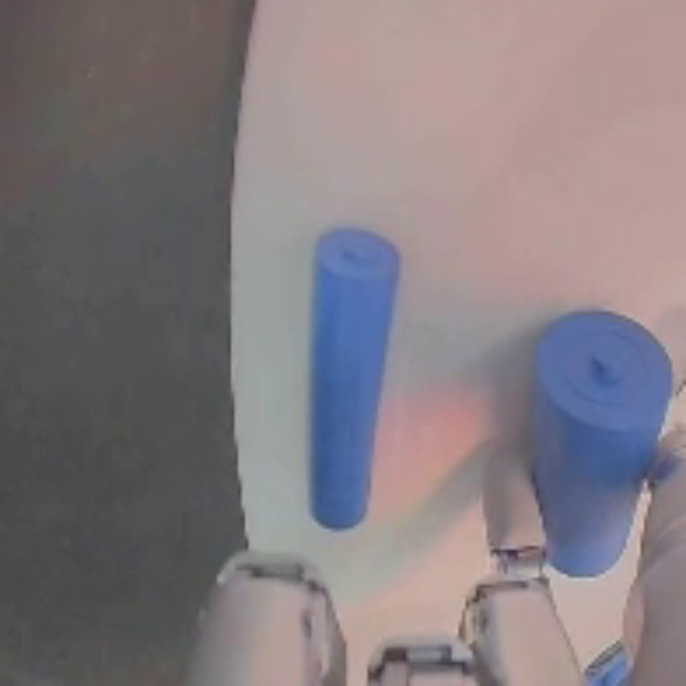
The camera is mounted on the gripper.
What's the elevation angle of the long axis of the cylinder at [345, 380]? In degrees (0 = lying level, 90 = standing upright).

1°.

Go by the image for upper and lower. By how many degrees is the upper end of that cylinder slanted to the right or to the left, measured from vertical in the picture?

To the right by 4°.

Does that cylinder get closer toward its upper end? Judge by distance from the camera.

Yes.

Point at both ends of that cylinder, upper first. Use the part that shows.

[362, 229] and [339, 530]

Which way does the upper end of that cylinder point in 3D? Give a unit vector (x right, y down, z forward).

[0.07, -0.84, -0.53]

